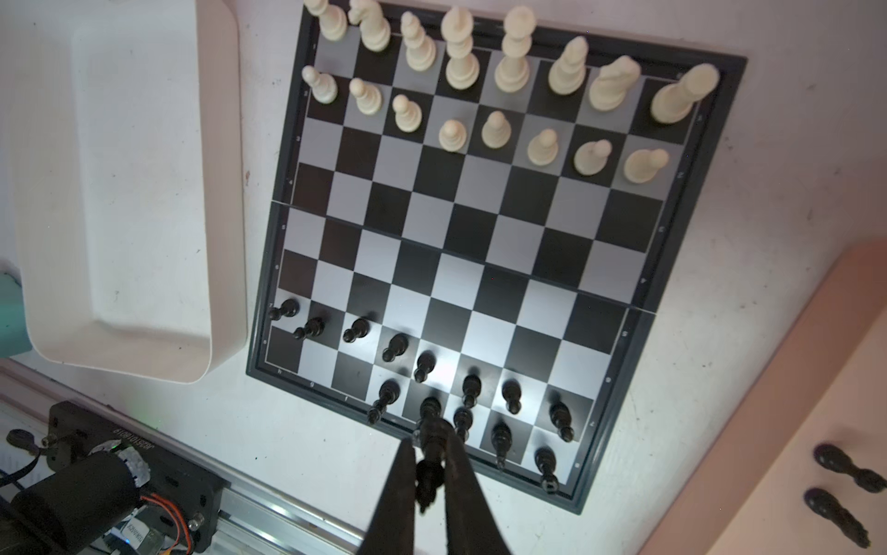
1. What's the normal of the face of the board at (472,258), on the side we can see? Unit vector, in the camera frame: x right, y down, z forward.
x=-0.17, y=0.11, z=-0.98
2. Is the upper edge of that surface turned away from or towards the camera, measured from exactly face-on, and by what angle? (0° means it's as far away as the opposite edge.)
towards by 3 degrees
